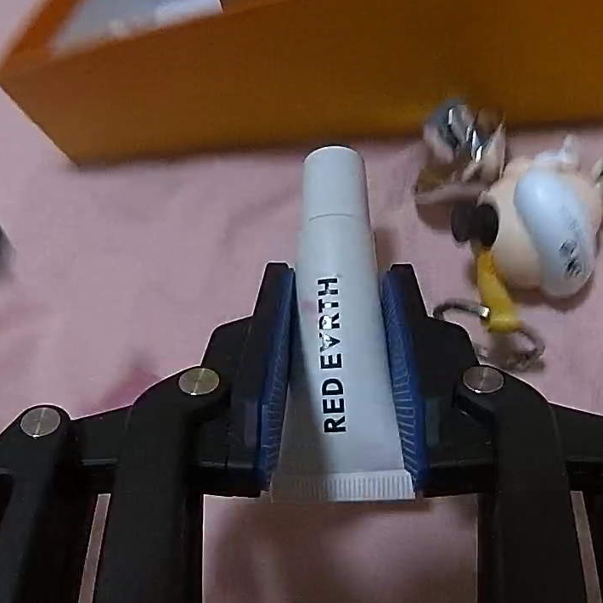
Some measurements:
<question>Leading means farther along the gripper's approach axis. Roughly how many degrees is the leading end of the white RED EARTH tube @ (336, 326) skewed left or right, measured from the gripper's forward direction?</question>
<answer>1° left</answer>
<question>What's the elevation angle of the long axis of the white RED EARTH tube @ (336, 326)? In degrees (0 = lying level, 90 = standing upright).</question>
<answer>12°</answer>
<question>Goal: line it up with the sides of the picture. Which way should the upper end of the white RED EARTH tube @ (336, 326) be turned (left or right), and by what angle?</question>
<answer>turn it 2° right</answer>
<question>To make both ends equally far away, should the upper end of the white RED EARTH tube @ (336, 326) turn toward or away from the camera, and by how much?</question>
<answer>turn it 38° toward the camera</answer>
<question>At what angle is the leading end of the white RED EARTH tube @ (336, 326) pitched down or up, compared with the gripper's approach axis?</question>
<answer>22° up</answer>
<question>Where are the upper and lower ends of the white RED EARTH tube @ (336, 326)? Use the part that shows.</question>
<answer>(330, 146) and (342, 503)</answer>
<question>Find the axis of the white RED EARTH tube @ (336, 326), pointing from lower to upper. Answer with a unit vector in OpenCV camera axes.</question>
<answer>x=0.02, y=-0.81, z=0.59</answer>
